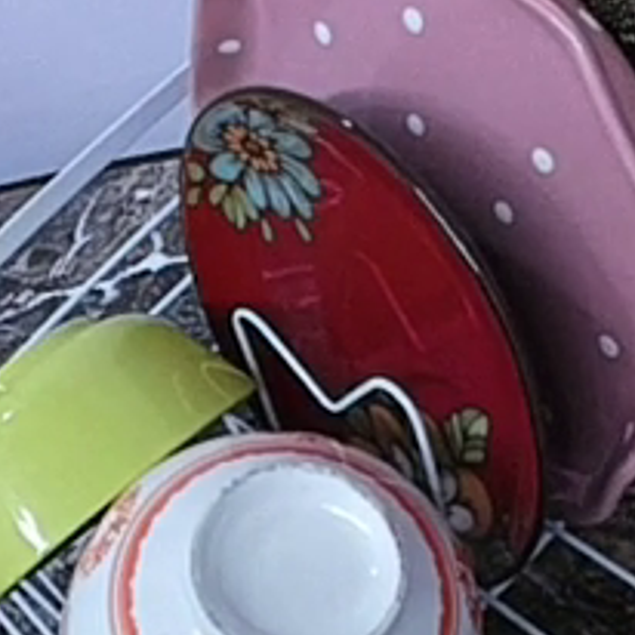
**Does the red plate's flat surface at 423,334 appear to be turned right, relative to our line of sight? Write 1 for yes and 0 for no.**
0

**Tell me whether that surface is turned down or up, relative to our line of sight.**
down

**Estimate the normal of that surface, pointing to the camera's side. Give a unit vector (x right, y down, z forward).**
(-0.83, 0.38, -0.40)

